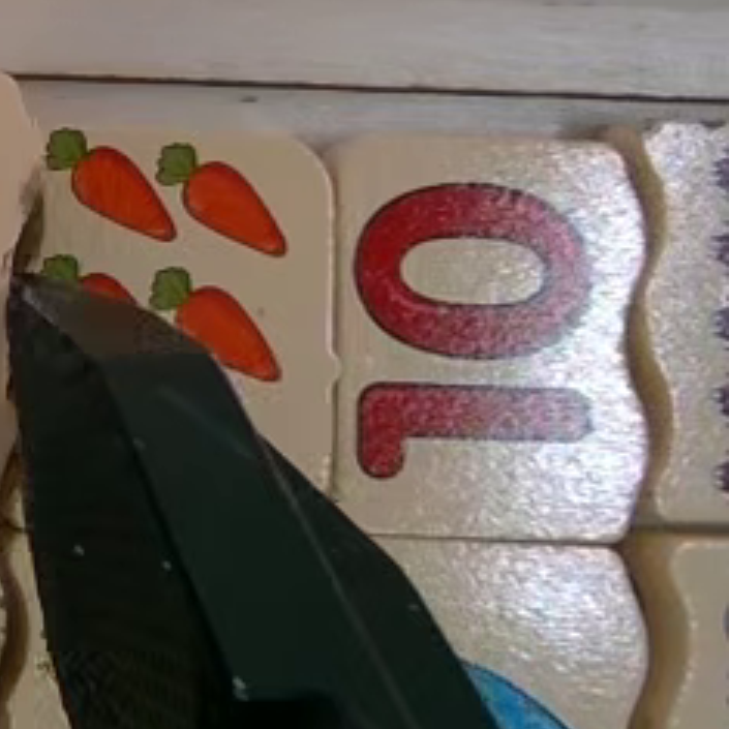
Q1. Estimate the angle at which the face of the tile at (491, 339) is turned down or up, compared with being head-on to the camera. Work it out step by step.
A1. Normal (right, down, forward): [0.42, 0.03, -0.91]
Result: 1 degree down

